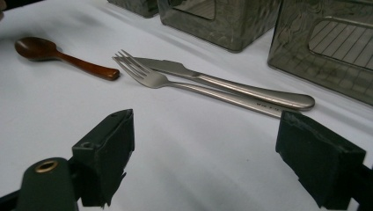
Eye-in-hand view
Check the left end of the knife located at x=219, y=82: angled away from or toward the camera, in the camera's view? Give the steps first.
Ends: left x=135, y=58; right x=312, y=109
Axis, right to left (right, down, forward): [-0.86, -0.31, 0.40]
Result: Away

